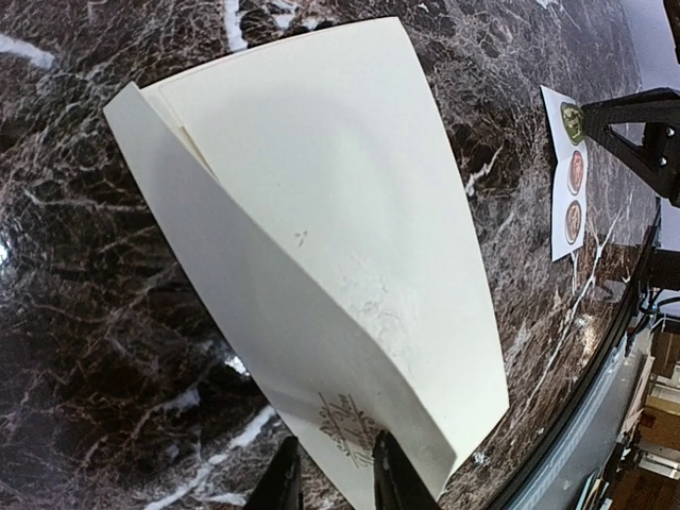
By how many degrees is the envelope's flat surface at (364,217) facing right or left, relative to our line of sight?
right by 38°

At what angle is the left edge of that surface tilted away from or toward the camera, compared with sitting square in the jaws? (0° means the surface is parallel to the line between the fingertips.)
toward the camera by 33°

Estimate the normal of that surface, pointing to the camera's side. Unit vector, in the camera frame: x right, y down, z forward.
(0.56, 0.09, -0.83)

